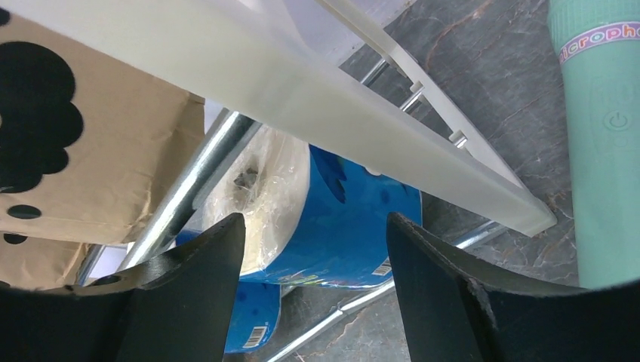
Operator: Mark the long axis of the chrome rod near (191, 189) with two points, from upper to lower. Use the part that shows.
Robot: (246, 113) and (128, 275)
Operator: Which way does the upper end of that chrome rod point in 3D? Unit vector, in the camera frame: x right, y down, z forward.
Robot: (0.63, -0.63, -0.45)
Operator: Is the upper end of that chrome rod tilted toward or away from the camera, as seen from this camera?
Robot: Toward the camera
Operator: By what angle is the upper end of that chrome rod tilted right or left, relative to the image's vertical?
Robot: 36 deg right
